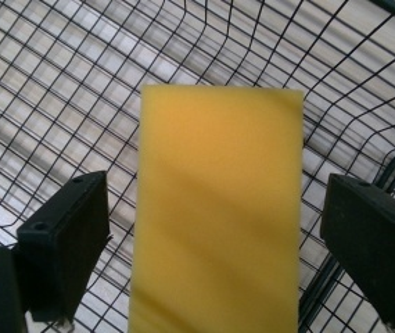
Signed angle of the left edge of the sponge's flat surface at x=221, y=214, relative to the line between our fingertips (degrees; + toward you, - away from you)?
-2
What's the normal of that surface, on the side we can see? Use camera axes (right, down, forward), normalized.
(0.01, -0.12, -0.99)
